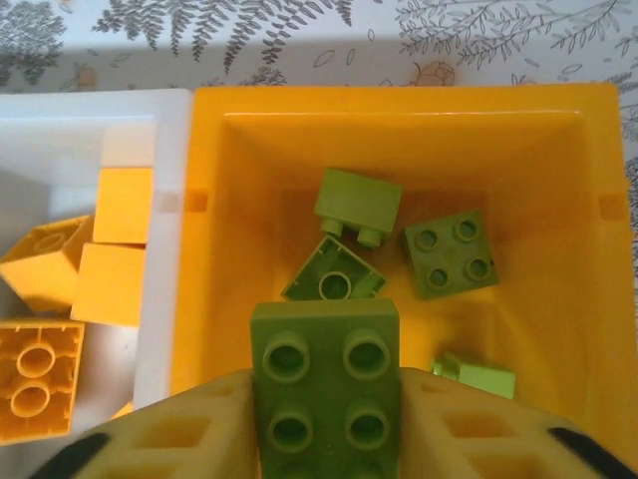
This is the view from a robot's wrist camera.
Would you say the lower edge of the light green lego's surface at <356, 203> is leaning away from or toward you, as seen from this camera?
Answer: toward me
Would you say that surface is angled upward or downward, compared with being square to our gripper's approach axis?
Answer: upward
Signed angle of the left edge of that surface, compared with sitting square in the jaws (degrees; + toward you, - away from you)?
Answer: -4
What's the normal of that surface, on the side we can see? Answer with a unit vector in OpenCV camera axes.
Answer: [-0.07, -0.11, -0.99]
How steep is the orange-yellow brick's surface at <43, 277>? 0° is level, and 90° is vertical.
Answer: 35°
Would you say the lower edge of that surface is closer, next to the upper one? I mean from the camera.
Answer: no
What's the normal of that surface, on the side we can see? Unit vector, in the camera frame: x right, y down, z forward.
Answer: [0.02, 0.45, -0.89]
